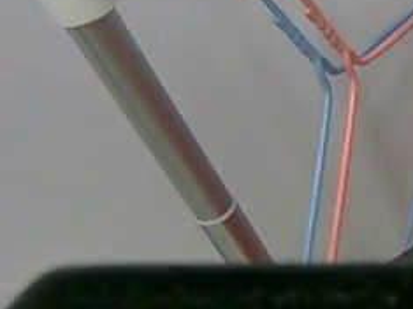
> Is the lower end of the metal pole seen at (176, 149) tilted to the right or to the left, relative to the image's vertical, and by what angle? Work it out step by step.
Ends: lower (256, 271); upper (91, 19)
Result: right by 33 degrees
